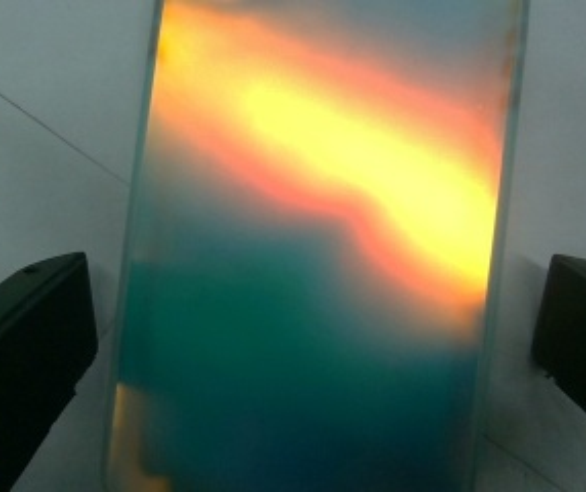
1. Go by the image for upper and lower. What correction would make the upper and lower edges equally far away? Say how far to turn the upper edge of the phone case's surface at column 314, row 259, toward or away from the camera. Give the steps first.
Normal (right, down, forward): (-0.01, -0.03, -1.00)
Result: 0°.
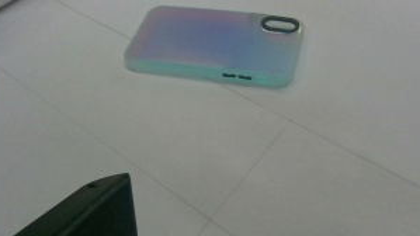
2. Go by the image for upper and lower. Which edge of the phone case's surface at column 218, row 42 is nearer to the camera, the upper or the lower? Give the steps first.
Normal (right, down, forward): (-0.19, -0.60, -0.77)
Result: Lower.
